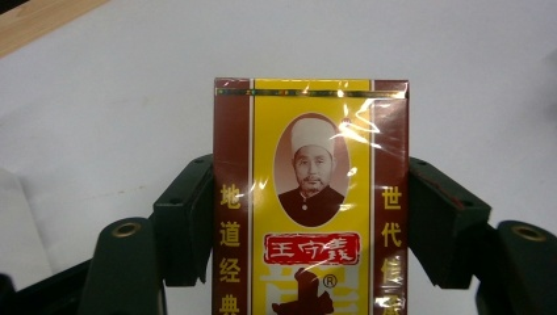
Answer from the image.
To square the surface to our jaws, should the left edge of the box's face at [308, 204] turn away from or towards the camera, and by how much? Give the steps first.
Normal (right, down, forward): (0.02, -0.10, -0.99)
Line between the fingertips: (1.00, 0.00, 0.00)
Result: turn it 1 degree away from the camera

